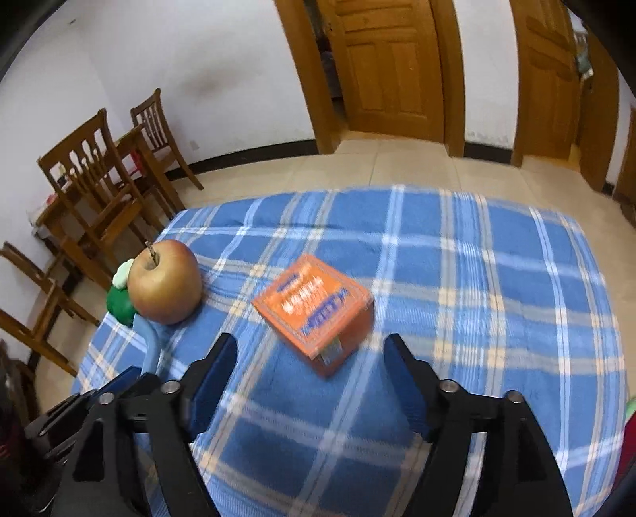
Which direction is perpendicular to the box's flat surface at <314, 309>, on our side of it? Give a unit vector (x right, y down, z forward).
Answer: [-0.21, -0.66, -0.72]
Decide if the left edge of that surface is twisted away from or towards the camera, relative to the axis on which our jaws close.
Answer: away
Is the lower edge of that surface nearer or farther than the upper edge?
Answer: nearer
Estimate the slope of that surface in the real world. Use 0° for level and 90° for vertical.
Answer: 1°
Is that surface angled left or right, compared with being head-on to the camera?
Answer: left
